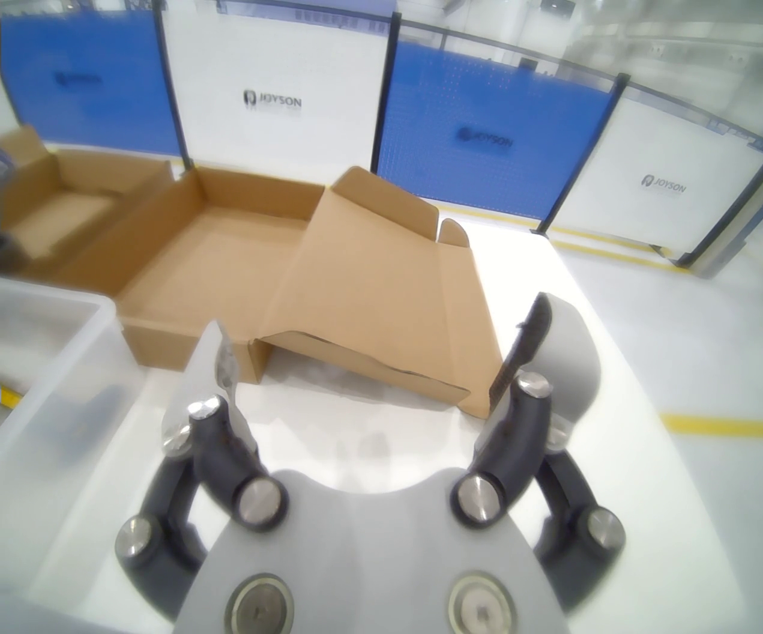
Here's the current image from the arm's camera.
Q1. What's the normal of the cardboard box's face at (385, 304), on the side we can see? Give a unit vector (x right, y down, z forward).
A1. (0.43, -0.60, -0.67)

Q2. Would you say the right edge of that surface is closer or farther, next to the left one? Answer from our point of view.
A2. Farther

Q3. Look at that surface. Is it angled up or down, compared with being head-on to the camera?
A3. Up

